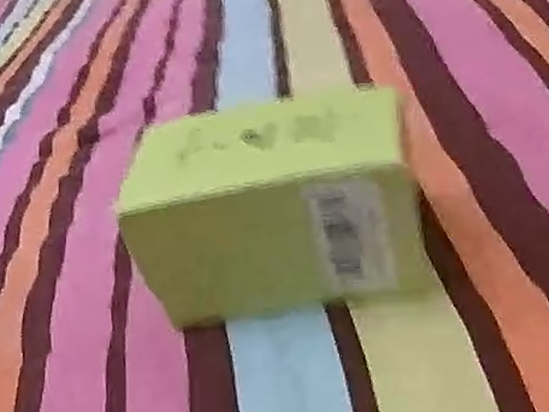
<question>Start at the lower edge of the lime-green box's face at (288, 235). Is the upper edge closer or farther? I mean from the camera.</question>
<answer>closer</answer>
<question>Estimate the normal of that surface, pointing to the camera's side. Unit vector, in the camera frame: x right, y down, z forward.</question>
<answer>x=-0.09, y=0.47, z=-0.88</answer>
